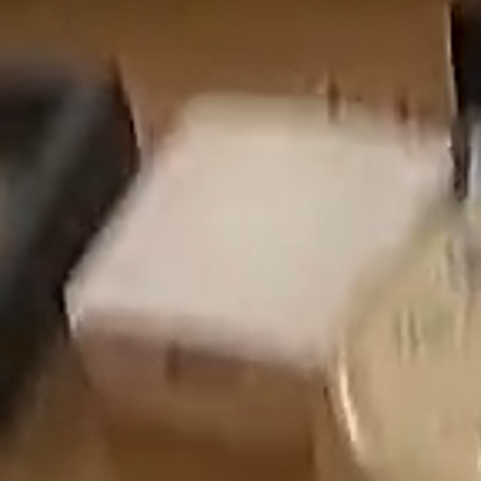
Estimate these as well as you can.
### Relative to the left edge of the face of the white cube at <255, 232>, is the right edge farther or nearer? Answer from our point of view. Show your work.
Normal (right, down, forward): (-0.22, -0.73, -0.64)
Result: nearer

